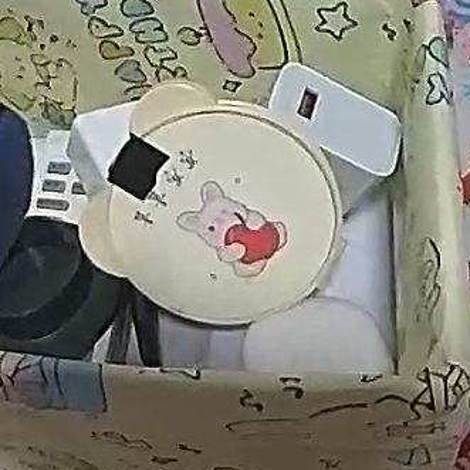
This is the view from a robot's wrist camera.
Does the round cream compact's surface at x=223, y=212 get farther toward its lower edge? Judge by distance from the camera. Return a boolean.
True
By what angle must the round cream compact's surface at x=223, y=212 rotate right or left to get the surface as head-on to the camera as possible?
Turn it 2° right.
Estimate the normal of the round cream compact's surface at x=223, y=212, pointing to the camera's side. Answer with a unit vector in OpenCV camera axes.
[-0.02, 0.34, -0.94]
